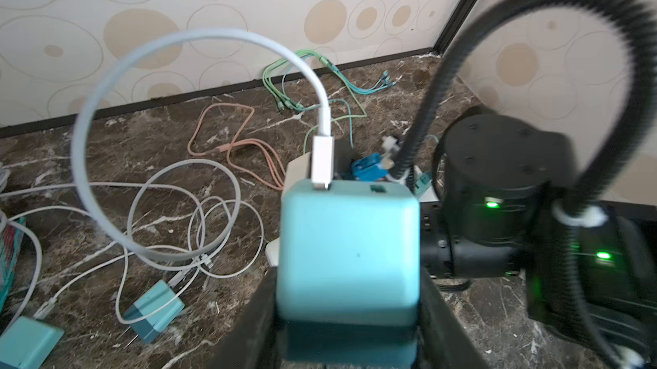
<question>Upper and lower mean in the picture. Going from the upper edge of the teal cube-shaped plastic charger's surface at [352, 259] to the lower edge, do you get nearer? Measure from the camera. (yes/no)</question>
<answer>No</answer>
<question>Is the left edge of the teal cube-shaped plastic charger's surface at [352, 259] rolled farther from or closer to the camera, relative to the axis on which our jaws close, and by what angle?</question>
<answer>1° farther</answer>
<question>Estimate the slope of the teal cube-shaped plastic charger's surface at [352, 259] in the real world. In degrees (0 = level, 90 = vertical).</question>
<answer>37°</answer>
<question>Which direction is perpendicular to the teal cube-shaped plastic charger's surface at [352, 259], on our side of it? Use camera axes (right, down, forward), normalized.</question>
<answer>x=-0.07, y=0.12, z=-0.99</answer>
